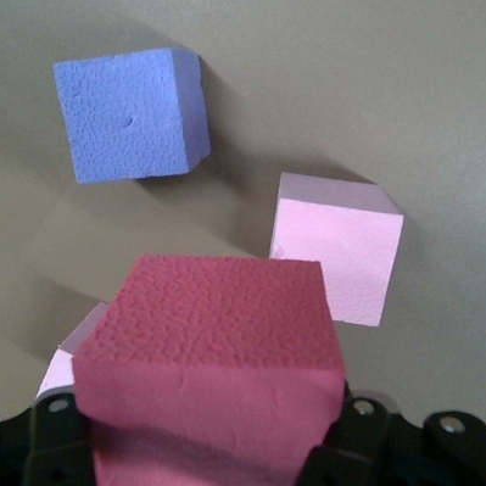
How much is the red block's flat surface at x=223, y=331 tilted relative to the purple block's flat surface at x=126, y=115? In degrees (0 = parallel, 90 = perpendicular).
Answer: 86°.
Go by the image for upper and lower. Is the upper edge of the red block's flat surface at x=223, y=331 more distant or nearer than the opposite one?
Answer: More distant.
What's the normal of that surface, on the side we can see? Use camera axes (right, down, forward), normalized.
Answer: (0.02, -0.92, -0.39)
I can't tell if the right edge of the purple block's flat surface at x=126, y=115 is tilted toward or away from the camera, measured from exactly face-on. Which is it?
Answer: Toward the camera.
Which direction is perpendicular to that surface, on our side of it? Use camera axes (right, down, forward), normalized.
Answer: (-0.10, 0.33, -0.94)
